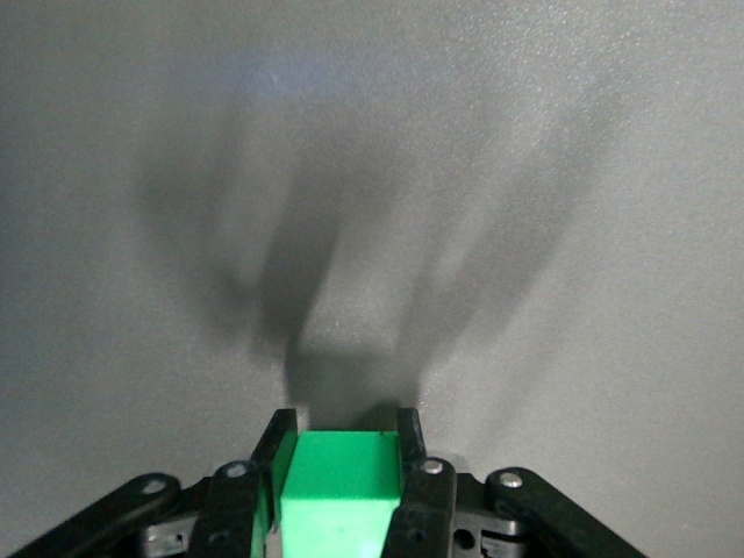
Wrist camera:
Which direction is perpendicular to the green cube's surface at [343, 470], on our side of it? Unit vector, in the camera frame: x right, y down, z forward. [0.00, -0.96, -0.28]
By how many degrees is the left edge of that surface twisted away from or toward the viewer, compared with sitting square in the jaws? 1 deg toward the viewer
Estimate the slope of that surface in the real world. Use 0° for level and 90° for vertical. 90 deg
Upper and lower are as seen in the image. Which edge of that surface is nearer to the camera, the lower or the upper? the lower edge
